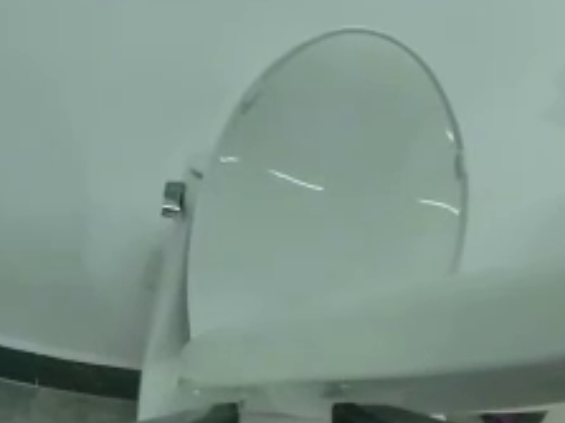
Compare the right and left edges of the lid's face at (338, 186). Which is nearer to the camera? Left.
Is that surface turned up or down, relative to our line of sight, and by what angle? 1 degree down.
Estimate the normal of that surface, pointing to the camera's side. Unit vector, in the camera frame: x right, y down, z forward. x=0.26, y=0.08, z=-0.96
